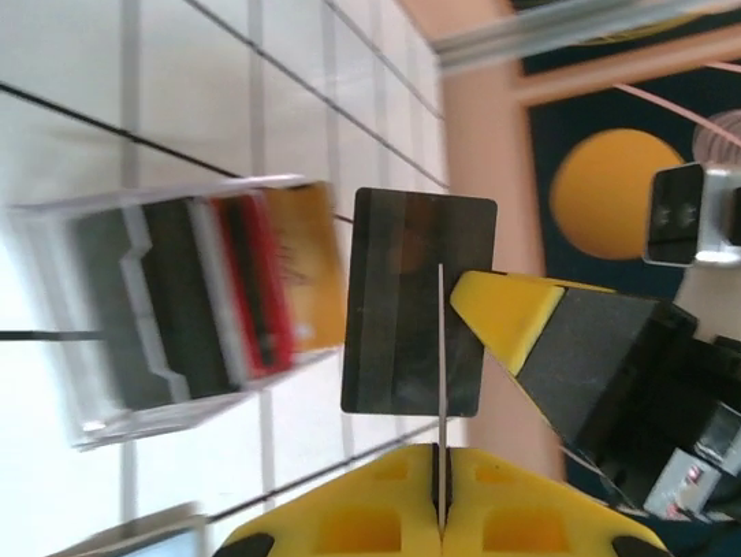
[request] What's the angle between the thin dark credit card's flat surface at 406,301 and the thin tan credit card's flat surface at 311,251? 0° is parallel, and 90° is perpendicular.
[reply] 4 degrees
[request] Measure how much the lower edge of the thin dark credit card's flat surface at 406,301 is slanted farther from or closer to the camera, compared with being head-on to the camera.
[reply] farther by 5 degrees
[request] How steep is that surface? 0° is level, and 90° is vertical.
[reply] 63 degrees
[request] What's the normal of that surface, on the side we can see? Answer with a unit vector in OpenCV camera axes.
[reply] (0.00, 0.04, -1.00)
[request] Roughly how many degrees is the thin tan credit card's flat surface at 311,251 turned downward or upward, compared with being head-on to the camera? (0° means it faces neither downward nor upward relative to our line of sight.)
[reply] down by 1 degree
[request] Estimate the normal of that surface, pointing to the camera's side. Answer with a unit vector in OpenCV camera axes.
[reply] (0.06, 0.07, -1.00)
